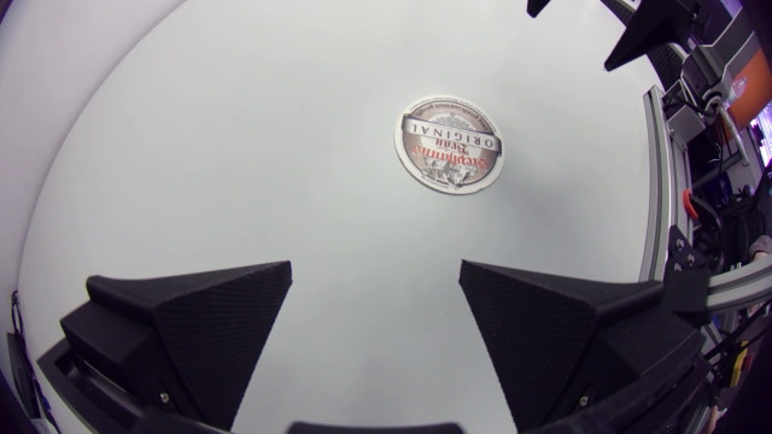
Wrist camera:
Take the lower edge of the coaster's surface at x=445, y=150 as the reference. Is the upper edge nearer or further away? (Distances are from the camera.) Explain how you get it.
Normal (right, down, forward): [0.04, -0.28, -0.96]
Result: Further away
